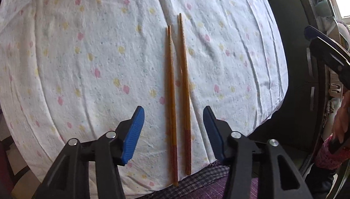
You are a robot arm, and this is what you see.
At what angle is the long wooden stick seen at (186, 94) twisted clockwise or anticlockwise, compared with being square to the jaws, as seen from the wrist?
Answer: Anticlockwise by 4 deg
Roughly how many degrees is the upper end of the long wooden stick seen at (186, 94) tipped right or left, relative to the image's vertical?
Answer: Left by 3 deg
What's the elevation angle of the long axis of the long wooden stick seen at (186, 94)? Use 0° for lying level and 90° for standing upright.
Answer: 0 deg
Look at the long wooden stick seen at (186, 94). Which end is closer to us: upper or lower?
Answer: The upper end
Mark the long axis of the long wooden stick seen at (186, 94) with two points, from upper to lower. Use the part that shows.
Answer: (180, 13) and (188, 175)
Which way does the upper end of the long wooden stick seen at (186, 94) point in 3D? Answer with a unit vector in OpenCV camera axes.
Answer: [-0.06, -0.98, -0.20]
